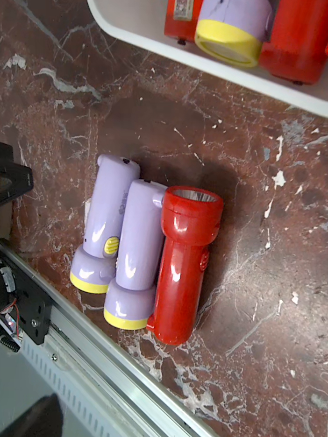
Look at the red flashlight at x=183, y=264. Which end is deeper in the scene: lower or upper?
lower
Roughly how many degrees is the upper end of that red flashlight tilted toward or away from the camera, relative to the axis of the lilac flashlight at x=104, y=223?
toward by 7 degrees
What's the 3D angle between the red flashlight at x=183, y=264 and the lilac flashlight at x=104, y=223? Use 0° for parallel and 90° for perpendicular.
9 degrees
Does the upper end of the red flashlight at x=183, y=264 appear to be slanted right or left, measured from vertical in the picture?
right
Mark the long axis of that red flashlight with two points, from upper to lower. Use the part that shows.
x=198, y=188 and x=167, y=344
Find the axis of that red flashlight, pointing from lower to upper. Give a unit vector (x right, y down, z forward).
x=0.16, y=-0.92, z=-0.37
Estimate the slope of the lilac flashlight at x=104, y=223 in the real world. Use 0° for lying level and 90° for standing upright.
4 degrees
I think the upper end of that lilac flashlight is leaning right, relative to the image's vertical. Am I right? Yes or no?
yes
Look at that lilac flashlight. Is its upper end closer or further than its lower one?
closer
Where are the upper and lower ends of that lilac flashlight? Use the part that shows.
x=119, y=156 and x=87, y=292
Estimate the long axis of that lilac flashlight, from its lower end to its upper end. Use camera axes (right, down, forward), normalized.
x=0.28, y=-0.92, z=-0.26
